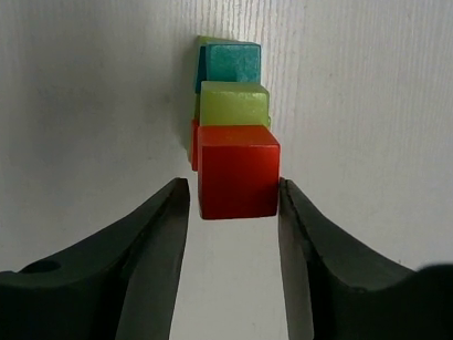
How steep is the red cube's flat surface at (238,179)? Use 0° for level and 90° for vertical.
3 degrees
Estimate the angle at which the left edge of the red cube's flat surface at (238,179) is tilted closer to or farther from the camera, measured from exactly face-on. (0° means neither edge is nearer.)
closer to the camera by 11 degrees
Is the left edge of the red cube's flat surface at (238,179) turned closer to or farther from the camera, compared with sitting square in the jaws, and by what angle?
closer to the camera by 12 degrees
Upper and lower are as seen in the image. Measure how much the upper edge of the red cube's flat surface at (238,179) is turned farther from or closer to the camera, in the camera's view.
closer to the camera by 18 degrees
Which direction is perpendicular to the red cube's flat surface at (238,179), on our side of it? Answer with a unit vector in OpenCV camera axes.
x=0.15, y=0.28, z=-0.95
